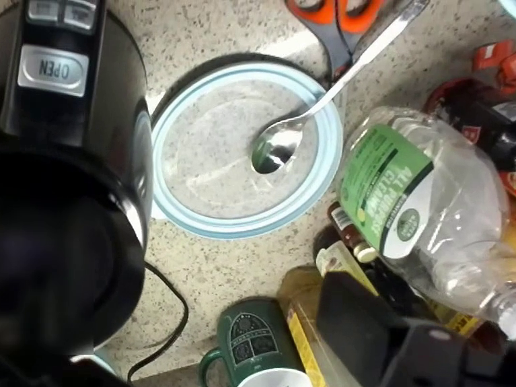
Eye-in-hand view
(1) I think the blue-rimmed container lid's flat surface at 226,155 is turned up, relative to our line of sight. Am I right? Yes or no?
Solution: No.
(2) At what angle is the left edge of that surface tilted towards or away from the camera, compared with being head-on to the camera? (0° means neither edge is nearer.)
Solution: 13° towards.
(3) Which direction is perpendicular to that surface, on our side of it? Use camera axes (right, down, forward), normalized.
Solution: x=0.24, y=0.53, z=-0.82
